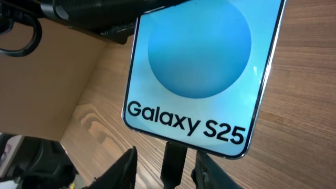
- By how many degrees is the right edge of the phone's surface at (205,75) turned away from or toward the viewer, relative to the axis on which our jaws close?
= Toward by 19°
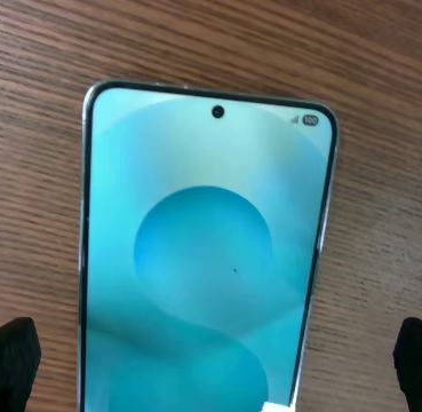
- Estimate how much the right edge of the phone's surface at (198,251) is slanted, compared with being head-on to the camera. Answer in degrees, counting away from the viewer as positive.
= 5
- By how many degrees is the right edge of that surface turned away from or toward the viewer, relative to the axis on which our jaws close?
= Away by 8°
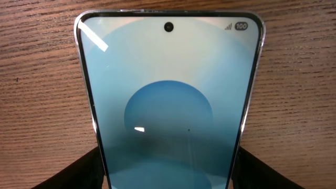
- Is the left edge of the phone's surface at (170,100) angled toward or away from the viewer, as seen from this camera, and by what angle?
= Toward by 1°
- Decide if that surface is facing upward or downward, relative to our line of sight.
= Down
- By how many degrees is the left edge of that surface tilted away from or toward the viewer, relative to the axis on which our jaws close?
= 0°
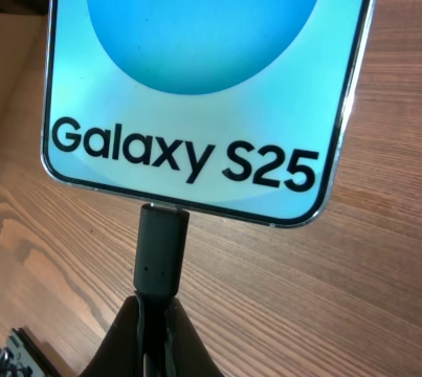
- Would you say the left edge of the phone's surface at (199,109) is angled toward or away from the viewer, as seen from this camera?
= Away
